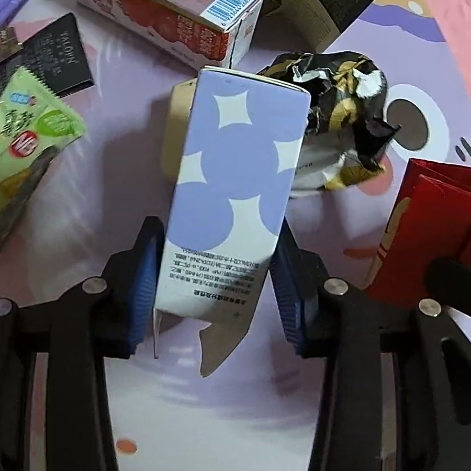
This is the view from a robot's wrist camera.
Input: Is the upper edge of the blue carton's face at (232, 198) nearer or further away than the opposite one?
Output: nearer
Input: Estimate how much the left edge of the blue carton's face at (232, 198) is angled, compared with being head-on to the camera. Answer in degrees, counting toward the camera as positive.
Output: 1
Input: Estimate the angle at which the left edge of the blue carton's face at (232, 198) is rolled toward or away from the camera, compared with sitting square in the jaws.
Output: away from the camera by 4°
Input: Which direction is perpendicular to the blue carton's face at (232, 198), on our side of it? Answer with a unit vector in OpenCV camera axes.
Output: [0.02, 0.36, -0.93]
